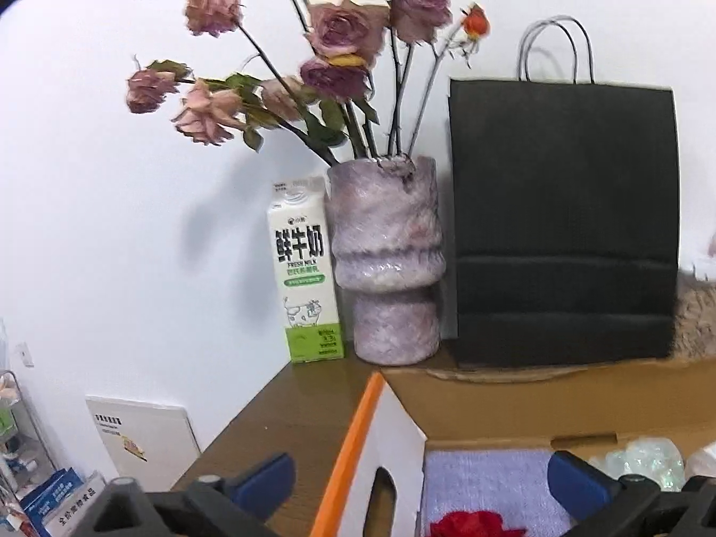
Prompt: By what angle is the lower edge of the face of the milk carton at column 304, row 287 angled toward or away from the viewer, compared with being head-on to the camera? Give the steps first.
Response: Normal (right, down, forward): (-0.06, 0.15, -0.99)
Result: 12 degrees away.

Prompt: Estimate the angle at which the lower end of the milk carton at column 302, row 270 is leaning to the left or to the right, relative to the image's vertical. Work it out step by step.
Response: Ends: lower column 320, row 361; upper column 289, row 179
Result: 10 degrees right.

